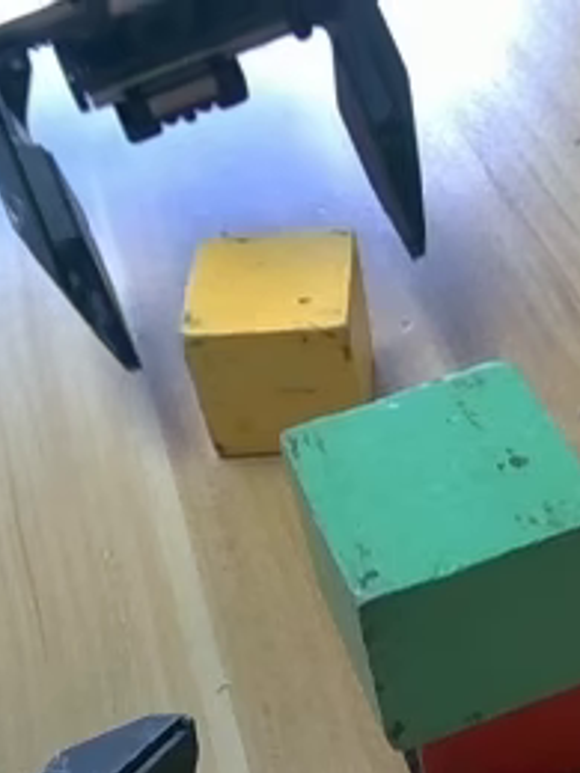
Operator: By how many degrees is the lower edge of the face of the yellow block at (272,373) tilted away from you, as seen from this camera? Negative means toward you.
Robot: 35
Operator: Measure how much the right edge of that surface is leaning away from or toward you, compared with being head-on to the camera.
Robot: toward me by 4°
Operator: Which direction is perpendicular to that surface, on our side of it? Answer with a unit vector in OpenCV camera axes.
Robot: [-0.05, 0.58, -0.81]
